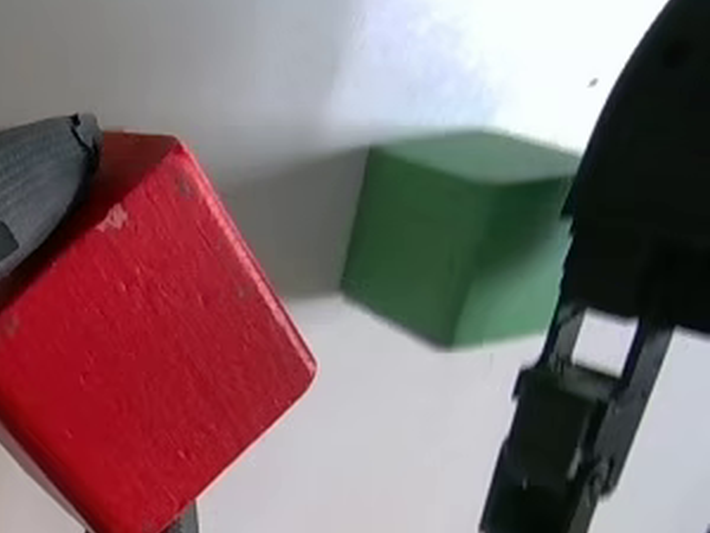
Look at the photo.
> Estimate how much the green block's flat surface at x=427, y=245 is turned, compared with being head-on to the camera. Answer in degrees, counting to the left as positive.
44
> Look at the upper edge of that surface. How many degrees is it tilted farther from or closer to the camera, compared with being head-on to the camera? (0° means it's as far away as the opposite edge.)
closer to the camera by 6°
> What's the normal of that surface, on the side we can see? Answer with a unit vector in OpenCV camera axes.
x=-0.74, y=0.08, z=-0.67
